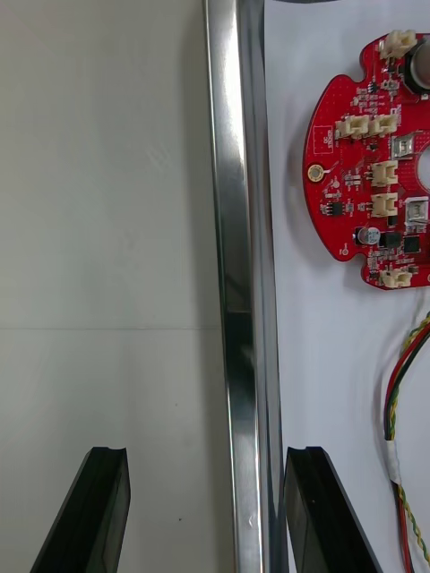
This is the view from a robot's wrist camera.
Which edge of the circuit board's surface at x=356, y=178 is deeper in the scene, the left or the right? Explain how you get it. Normal (right, down, forward): x=0.16, y=0.17, z=-0.97
Result: The right edge.
